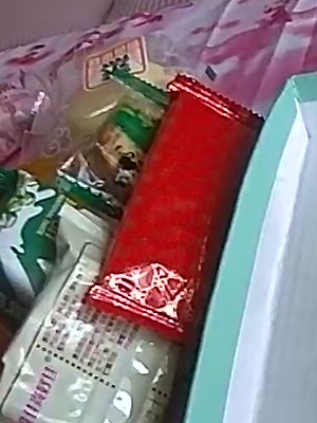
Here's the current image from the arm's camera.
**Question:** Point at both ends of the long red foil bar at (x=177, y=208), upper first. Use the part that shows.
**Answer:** (x=219, y=87) and (x=142, y=332)

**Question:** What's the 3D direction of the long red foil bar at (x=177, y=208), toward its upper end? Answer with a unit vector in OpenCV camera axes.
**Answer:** (0.22, -0.68, 0.70)

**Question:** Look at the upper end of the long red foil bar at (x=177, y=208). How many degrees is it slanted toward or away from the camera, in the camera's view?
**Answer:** 48° away from the camera.

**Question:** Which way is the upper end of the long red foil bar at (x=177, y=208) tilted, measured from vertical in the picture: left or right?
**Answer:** Right.

